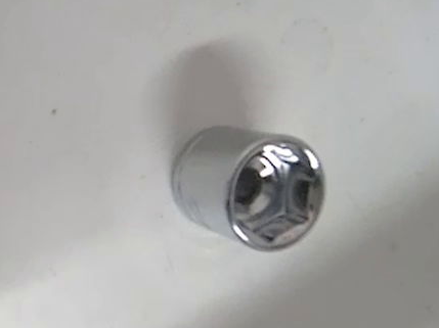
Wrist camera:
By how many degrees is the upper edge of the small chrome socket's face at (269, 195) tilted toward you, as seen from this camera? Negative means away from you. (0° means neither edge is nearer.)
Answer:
8
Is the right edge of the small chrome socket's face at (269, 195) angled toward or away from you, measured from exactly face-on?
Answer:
Away
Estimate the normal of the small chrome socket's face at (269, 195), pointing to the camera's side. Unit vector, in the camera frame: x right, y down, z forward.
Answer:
(0.39, 0.09, -0.92)
